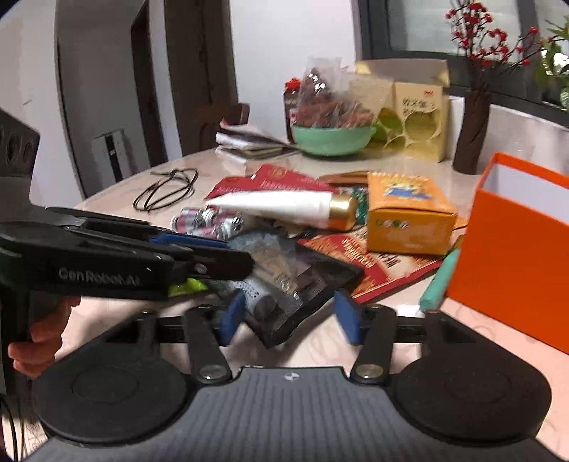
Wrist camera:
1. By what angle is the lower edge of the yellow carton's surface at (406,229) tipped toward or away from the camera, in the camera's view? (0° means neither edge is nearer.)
29 degrees away
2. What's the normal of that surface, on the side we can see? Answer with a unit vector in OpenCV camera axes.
(-0.30, 0.48, -0.82)
